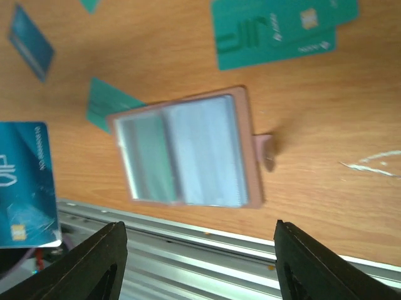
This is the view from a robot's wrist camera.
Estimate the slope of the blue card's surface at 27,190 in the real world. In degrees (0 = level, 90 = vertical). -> 32°
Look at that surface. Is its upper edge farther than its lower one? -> No
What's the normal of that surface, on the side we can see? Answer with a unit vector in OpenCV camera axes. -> [0.07, 0.19, -0.98]
